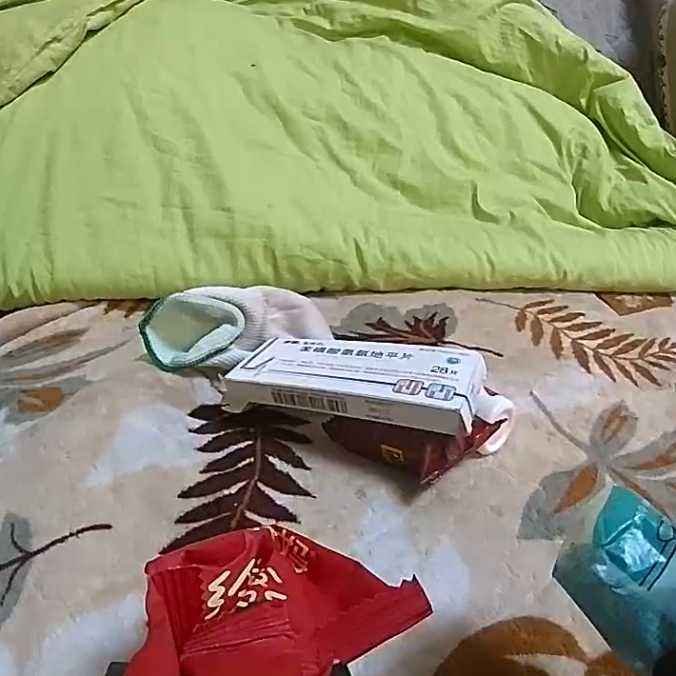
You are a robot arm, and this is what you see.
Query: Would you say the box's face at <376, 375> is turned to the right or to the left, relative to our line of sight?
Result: Left
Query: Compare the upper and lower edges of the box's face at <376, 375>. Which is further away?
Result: Upper
